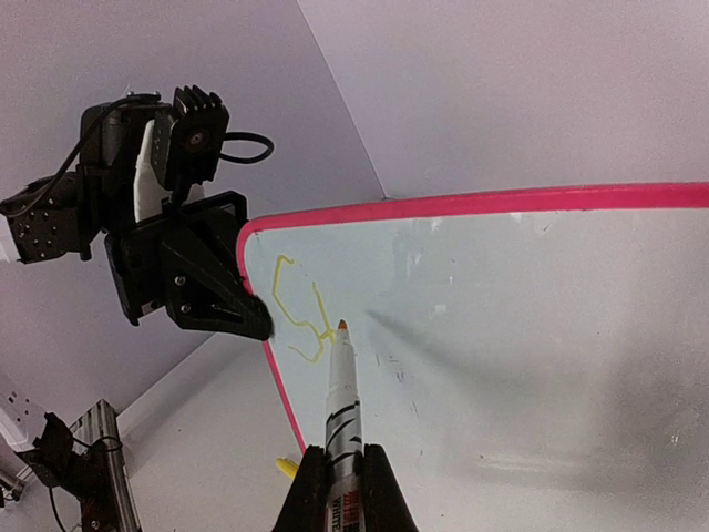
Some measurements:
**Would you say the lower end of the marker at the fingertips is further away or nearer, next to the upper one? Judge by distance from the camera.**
nearer

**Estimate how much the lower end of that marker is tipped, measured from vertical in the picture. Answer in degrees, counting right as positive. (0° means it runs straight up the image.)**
1

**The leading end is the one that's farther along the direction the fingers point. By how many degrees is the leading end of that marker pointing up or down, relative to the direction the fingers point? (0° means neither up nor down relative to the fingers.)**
1° down

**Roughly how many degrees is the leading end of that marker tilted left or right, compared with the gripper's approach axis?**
1° left

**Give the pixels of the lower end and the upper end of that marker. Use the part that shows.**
344,531 and 342,320

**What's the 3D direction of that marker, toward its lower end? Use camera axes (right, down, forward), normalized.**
(0.03, 0.42, -0.90)

